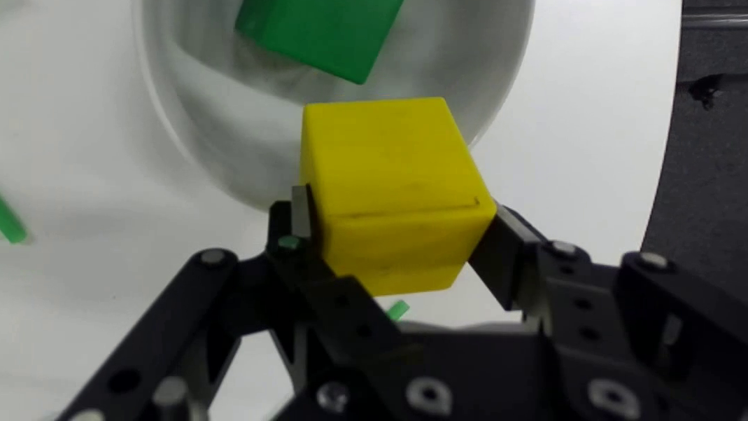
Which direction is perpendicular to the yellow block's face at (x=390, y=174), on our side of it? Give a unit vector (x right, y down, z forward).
[0.15, -0.60, -0.79]
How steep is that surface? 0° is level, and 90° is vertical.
65°.
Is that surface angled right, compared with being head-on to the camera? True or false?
True.
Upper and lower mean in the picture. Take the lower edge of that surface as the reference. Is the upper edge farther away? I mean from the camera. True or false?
True.
